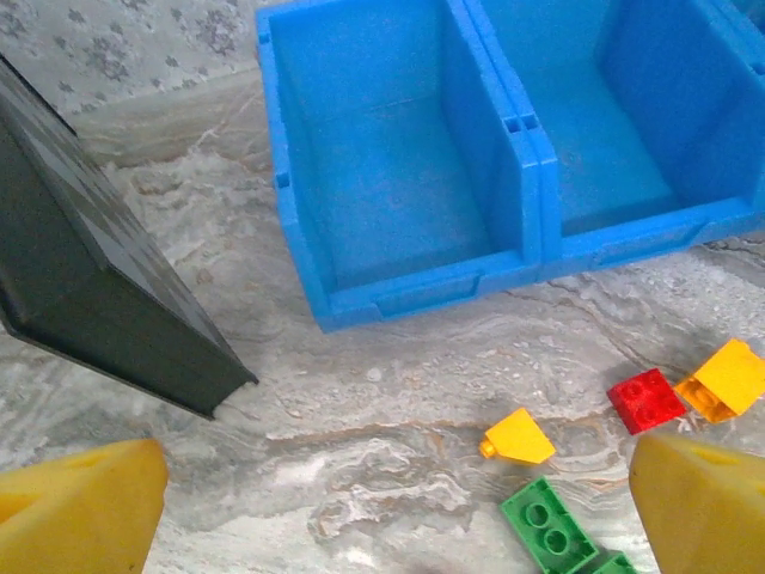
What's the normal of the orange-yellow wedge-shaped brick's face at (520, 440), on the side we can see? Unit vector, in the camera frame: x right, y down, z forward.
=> [-0.17, -0.41, -0.90]
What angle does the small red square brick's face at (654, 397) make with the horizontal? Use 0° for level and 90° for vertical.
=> 2°.
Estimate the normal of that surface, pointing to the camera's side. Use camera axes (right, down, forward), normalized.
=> [-0.15, -0.40, -0.90]
